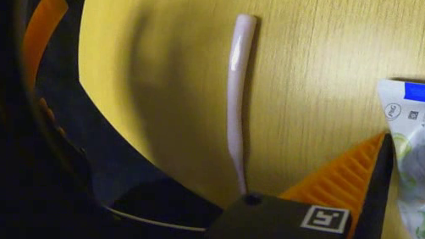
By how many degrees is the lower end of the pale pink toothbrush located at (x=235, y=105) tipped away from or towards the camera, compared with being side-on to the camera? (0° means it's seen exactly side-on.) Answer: away by 22°
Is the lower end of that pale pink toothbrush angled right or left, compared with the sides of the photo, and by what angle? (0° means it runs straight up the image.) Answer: left by 1°
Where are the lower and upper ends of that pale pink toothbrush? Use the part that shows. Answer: (x=243, y=196) and (x=247, y=14)
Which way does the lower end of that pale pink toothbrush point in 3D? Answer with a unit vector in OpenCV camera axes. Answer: [-0.04, 0.92, 0.39]
